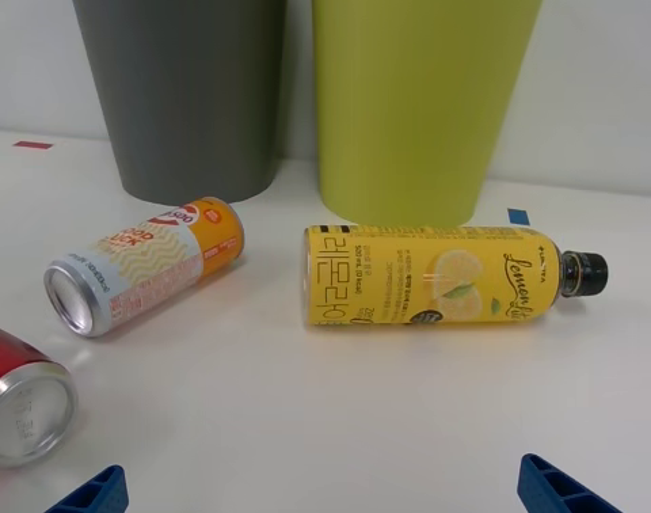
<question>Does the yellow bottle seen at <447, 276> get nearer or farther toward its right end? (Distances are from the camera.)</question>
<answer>Farther</answer>
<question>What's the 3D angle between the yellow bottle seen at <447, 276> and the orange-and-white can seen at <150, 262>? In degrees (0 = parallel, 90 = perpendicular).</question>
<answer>50°</answer>
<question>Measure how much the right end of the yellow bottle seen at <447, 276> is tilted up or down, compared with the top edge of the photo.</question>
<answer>0°</answer>
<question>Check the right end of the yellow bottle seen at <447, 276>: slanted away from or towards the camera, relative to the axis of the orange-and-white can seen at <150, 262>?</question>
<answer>Towards</answer>
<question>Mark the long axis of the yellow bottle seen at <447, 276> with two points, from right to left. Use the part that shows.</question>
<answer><607, 275> and <304, 277></answer>
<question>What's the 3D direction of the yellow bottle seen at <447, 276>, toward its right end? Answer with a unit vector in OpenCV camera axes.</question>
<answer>x=0.99, y=0.00, z=0.13</answer>
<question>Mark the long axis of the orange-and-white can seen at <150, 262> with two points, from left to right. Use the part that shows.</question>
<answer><57, 312> and <237, 216></answer>
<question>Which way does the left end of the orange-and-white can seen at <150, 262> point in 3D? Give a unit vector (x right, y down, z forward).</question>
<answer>x=-0.55, y=0.40, z=-0.73</answer>
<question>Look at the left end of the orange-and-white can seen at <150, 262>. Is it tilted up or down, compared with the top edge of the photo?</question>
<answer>Down</answer>
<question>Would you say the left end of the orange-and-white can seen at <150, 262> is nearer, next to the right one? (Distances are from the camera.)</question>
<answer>Yes</answer>
